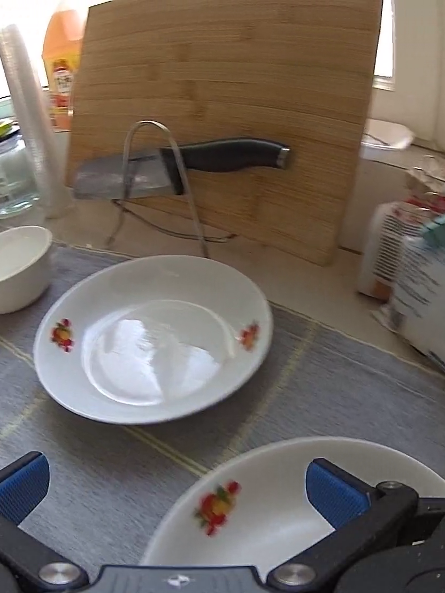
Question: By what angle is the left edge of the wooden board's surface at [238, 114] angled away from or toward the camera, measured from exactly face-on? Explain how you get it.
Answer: Normal (right, down, forward): [-0.58, 0.19, -0.79]
Result: 34° away from the camera

